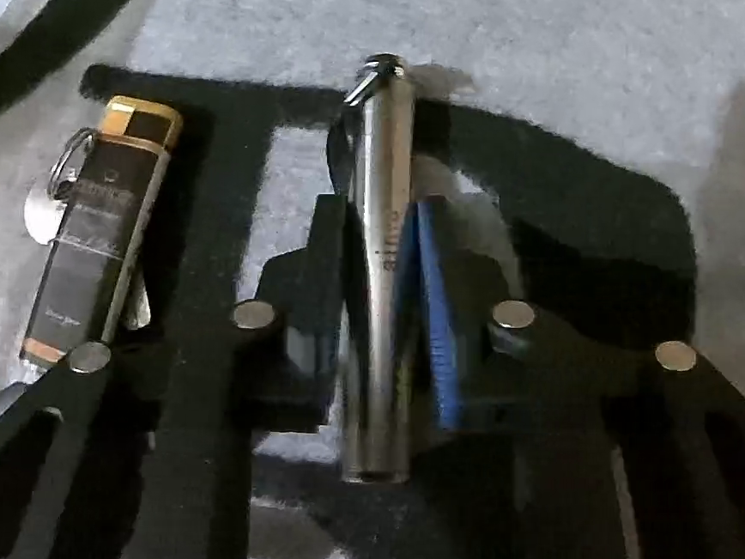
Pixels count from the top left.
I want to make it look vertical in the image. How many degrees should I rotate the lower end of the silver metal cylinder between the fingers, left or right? turn it 2° right
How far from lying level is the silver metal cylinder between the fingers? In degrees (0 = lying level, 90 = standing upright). 0°
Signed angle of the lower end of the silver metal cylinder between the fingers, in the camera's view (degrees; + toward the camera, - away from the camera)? 17
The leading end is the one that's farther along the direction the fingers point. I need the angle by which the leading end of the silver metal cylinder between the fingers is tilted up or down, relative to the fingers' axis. 41° up
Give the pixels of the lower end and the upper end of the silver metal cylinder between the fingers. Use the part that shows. [372, 480] and [387, 55]
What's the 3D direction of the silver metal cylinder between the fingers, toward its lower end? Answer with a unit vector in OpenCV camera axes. [-0.04, 0.97, -0.22]
